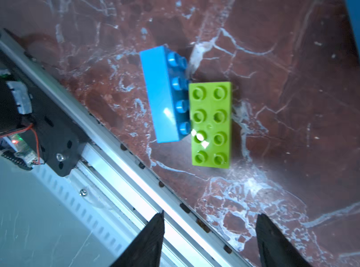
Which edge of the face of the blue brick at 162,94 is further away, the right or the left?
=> left
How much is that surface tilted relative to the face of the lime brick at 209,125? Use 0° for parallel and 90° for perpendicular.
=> 2°
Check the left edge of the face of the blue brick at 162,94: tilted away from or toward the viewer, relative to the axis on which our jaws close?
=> away
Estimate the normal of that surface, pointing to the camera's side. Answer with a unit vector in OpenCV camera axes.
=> [-0.40, 0.25, -0.88]
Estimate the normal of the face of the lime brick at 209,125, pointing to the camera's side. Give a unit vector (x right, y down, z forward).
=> [-0.38, 0.23, -0.90]
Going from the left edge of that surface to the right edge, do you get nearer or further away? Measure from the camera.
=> nearer
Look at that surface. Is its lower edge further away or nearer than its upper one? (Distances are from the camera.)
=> further away
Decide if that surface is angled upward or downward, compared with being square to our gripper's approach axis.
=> up
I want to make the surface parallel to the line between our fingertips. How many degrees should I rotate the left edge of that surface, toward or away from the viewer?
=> turn it 13° toward the viewer
